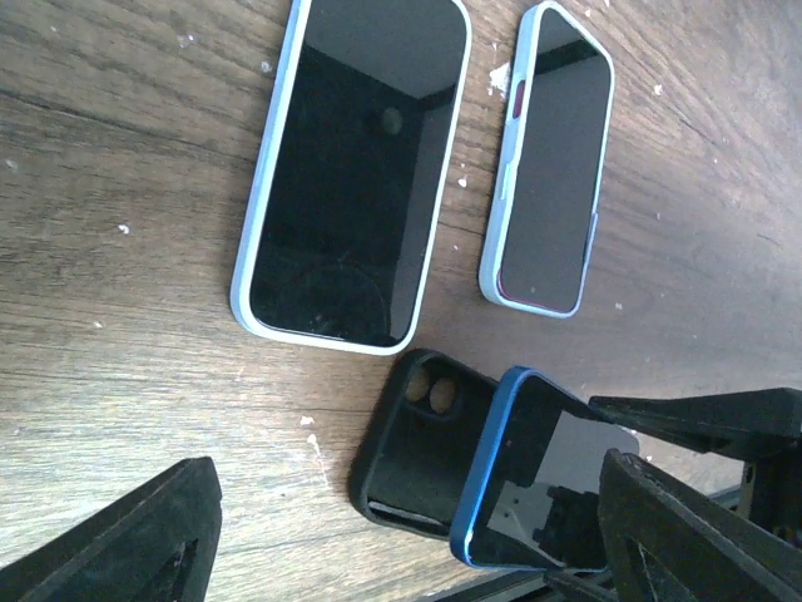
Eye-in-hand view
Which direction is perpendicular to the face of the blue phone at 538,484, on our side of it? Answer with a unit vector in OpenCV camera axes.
[0.69, 0.12, -0.71]
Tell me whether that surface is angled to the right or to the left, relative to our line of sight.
Right
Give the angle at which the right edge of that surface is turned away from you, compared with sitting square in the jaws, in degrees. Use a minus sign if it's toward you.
44
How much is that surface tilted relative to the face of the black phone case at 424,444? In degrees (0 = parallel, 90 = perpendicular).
7 degrees
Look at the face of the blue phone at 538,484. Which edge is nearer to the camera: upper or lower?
Upper
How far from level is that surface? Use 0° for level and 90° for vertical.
7 degrees
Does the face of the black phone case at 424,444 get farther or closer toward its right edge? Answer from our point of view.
Farther
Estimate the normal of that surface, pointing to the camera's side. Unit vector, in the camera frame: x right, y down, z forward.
[0.62, 0.06, -0.78]
